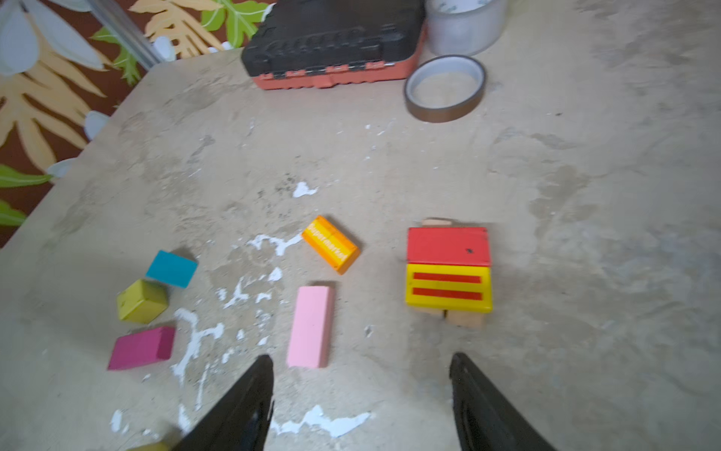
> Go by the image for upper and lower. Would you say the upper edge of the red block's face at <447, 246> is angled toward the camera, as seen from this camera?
nope
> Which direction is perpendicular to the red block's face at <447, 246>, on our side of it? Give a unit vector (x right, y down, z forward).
[-0.28, -0.46, -0.84]
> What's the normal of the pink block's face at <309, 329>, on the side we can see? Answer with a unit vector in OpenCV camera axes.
[-0.29, -0.45, -0.84]
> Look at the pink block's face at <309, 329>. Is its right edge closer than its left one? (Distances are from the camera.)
yep
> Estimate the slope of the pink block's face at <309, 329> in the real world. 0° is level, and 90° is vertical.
1 degree
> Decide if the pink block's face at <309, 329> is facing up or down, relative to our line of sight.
up
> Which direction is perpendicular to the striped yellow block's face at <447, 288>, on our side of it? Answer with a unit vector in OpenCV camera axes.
[-0.28, -0.44, -0.86]
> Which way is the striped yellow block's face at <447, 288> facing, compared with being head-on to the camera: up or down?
up
